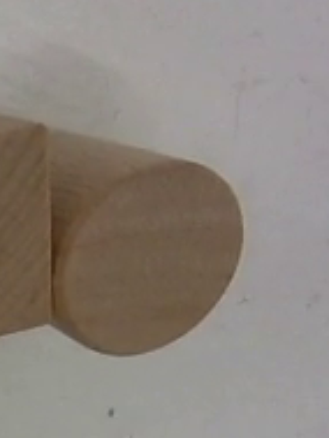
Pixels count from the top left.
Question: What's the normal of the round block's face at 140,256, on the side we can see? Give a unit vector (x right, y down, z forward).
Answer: (0.58, 0.20, -0.79)

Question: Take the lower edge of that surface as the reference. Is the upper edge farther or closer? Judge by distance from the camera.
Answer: Closer

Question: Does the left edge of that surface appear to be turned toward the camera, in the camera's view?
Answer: Yes

